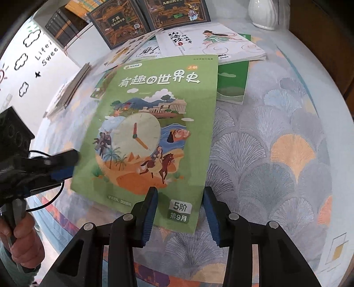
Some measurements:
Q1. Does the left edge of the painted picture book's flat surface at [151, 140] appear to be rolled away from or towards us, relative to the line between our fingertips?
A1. Away

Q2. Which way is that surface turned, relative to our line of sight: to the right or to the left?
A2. Left

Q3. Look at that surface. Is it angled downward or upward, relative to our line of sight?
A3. Up

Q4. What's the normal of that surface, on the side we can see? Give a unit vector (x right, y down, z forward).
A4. [-0.21, -0.33, -0.92]

